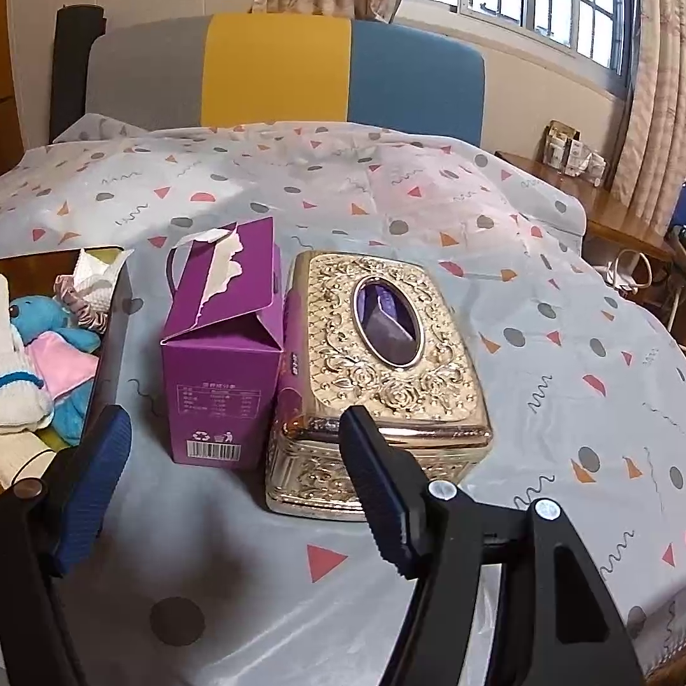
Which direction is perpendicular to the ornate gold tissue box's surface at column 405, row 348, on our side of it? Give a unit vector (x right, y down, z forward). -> (0.22, -0.72, -0.67)
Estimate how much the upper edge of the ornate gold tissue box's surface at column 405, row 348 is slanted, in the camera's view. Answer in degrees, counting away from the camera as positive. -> 48
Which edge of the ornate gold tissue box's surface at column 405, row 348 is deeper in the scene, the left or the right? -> right
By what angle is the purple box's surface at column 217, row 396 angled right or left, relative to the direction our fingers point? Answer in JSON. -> {"direction": "left", "degrees": 3}
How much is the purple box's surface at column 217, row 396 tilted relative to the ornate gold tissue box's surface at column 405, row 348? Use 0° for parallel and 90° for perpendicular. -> 88 deg
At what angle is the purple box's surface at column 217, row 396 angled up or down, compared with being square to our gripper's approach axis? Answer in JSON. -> {"direction": "down", "degrees": 22}
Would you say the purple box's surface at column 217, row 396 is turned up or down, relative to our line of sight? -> down
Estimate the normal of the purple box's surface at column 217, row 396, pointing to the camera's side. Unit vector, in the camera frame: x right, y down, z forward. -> (0.17, 0.67, -0.72)
